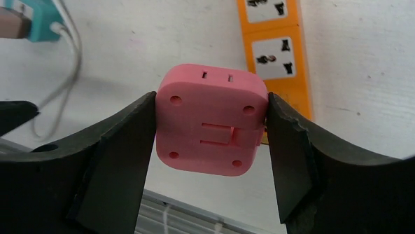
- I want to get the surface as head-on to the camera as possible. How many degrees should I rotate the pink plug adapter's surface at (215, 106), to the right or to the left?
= Turn it right by 5°
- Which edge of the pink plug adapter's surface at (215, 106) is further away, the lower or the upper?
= Lower
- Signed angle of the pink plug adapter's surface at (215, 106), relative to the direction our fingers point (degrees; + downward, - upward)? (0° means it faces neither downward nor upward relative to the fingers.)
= -19
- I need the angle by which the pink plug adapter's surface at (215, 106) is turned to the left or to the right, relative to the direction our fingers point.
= Left by 2°
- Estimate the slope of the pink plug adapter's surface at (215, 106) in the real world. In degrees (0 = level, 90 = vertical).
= 27°
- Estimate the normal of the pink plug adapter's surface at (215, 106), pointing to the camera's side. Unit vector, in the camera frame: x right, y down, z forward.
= [-0.09, 0.66, -0.74]
